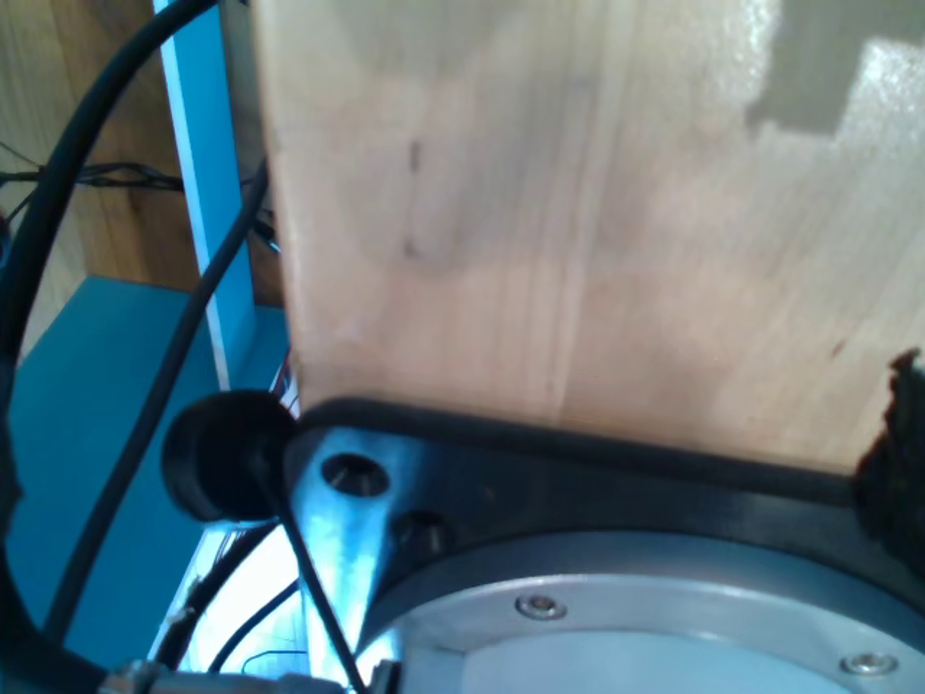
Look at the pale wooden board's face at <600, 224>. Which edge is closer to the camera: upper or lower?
upper
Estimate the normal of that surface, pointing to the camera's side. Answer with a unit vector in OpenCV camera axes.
[-0.16, 0.67, -0.73]
